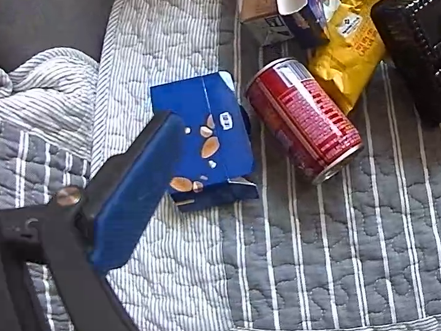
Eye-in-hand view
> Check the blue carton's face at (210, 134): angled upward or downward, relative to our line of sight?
upward
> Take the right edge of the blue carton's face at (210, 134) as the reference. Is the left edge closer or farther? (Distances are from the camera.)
farther
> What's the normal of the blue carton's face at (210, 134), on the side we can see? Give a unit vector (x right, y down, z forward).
[-0.15, -0.19, -0.97]
